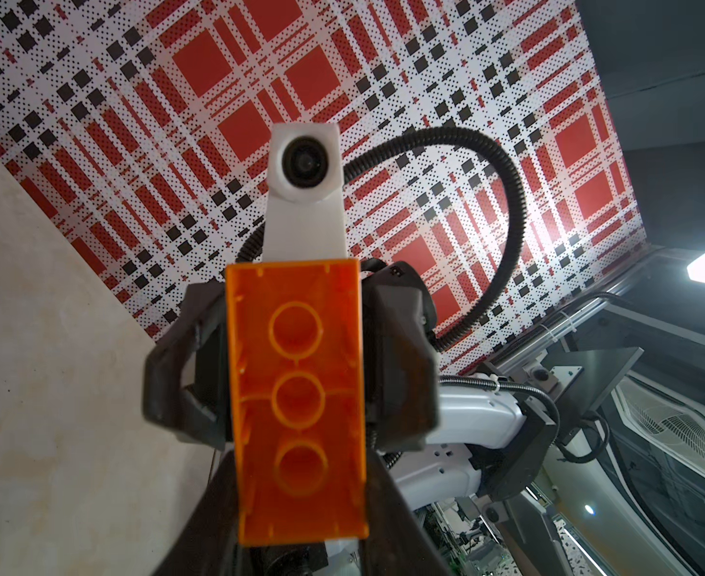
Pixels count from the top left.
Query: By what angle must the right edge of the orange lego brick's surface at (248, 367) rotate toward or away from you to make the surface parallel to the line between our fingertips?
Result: Turn it toward me by 2°
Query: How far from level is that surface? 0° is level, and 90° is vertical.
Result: 83°
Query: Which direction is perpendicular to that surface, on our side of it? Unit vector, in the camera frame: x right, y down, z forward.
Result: x=0.20, y=-0.04, z=-0.98
